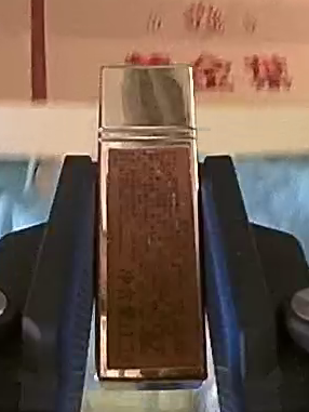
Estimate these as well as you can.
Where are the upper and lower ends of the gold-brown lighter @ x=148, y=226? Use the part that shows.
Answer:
x=149, y=65 and x=148, y=386
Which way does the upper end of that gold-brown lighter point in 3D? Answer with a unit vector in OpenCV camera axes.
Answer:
(0.00, -0.92, 0.40)
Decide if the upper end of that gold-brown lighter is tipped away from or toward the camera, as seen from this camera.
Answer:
away
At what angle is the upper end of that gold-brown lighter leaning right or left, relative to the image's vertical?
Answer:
0 degrees
